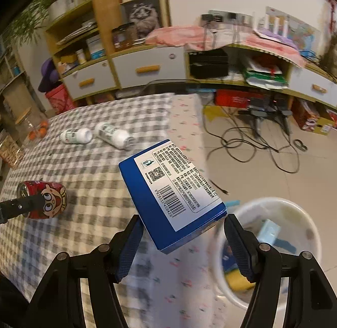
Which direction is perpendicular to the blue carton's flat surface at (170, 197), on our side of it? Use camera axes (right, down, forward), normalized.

(-0.17, -0.61, -0.78)

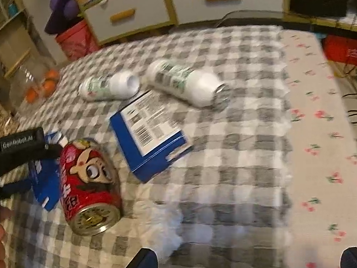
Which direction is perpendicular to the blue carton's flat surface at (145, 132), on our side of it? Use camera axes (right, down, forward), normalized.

(-0.34, -0.59, -0.73)

